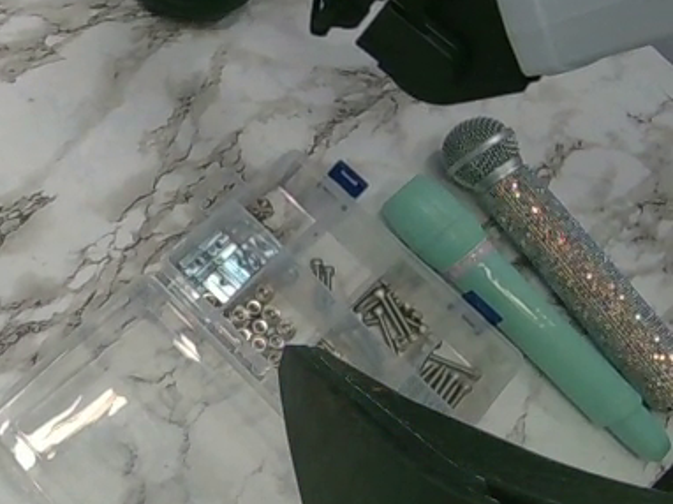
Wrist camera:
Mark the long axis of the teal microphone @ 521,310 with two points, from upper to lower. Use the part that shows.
402,187 and 662,457
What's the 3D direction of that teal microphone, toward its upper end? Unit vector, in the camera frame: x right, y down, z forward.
[-0.67, -0.74, -0.03]
